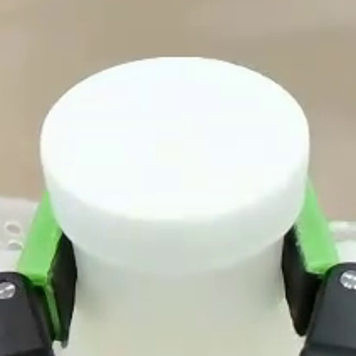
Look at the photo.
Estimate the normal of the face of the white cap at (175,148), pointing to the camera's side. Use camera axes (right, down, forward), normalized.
[-0.03, -0.73, -0.68]
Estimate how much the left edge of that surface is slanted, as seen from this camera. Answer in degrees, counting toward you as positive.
-3
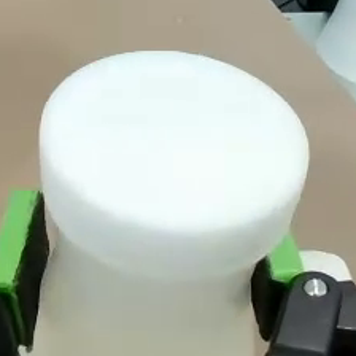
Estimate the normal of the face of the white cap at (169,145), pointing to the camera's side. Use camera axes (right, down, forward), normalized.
[0.11, -0.70, -0.70]
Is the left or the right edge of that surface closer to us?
left
